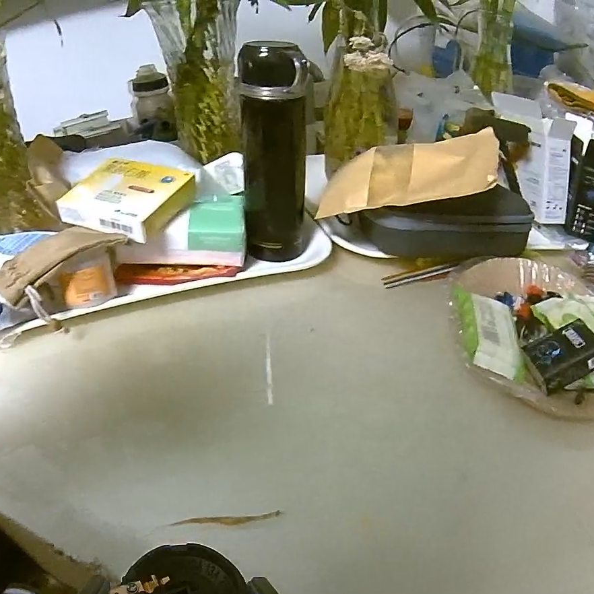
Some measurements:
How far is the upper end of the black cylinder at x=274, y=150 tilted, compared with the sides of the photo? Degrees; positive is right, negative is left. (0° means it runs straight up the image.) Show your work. Ends: upper x=273, y=41; lower x=273, y=261
Result: 0
